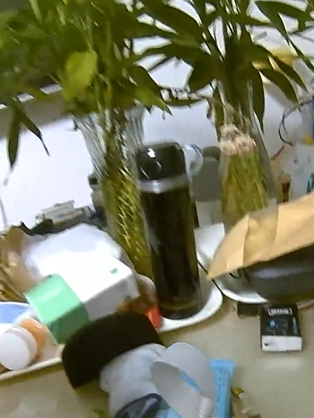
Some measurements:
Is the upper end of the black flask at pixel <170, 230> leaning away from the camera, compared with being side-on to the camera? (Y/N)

N

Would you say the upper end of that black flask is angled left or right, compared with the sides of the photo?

left

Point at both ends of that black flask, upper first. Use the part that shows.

<158, 142> and <182, 318>

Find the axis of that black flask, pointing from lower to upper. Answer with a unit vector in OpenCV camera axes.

[-0.15, -0.94, -0.31]

